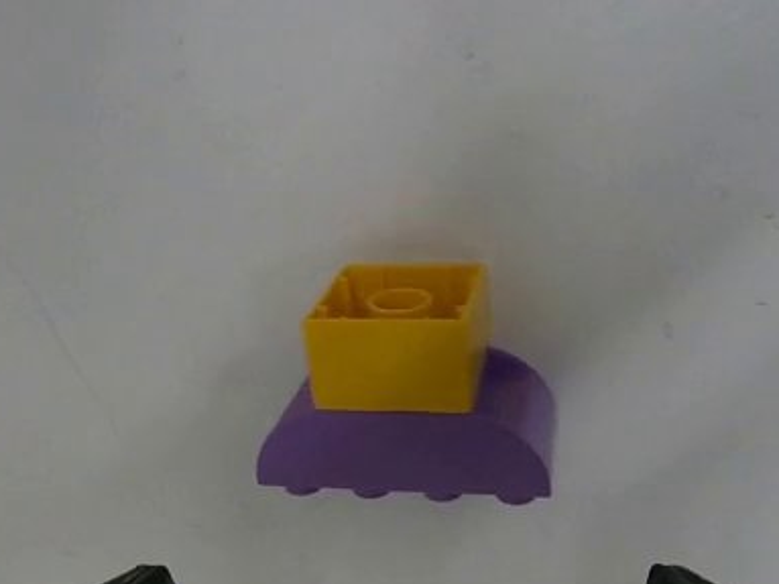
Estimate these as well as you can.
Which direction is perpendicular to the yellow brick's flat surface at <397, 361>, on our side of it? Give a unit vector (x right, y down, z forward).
x=-0.20, y=0.34, z=-0.92

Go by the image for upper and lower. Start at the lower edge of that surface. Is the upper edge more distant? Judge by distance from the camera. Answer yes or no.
no

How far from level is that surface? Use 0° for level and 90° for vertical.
1°

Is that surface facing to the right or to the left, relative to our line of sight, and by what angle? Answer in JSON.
{"direction": "left", "degrees": 12}

